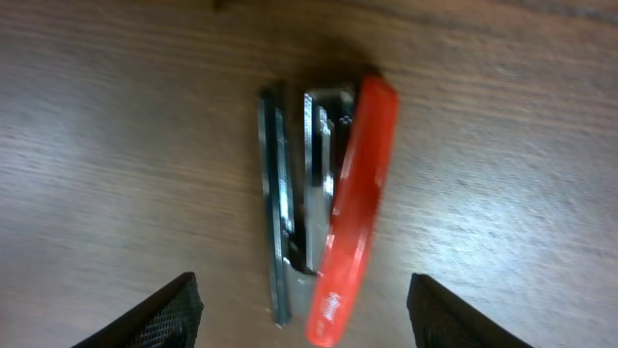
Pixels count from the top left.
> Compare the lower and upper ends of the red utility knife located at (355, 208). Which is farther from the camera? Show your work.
Ends: upper (383, 77); lower (325, 347)
Axis, lower to upper (right, down, forward): [0.13, -0.92, -0.38]
Result: Lower.
